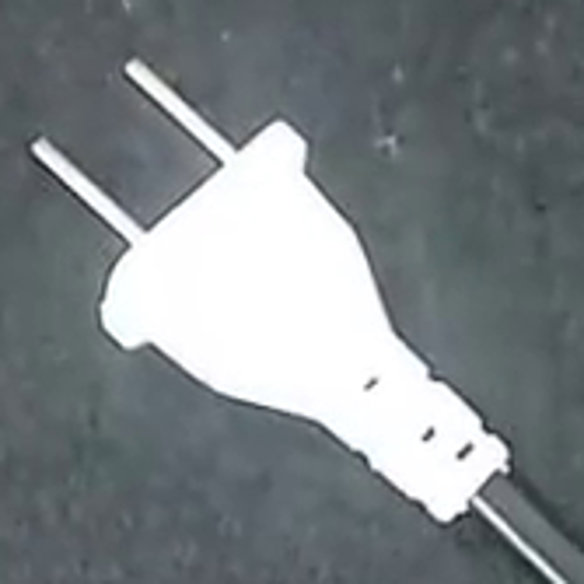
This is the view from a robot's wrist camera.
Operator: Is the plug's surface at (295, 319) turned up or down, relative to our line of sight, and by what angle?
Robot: 22 deg up.
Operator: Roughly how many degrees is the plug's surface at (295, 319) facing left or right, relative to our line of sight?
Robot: 5 deg left.
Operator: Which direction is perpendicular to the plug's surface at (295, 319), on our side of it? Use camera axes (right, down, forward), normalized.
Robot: (-0.08, -0.38, -0.92)
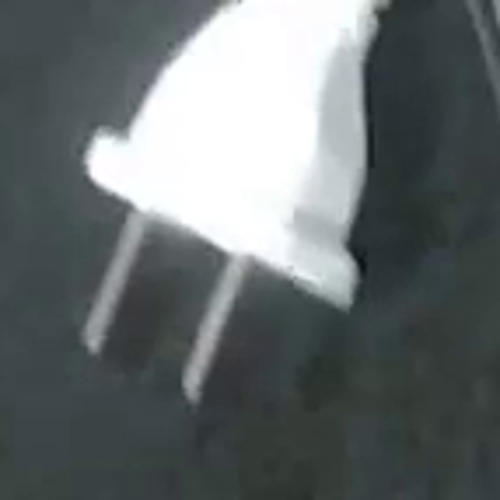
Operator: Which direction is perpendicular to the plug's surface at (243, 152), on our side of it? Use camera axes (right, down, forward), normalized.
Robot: (-0.34, -0.12, -0.93)
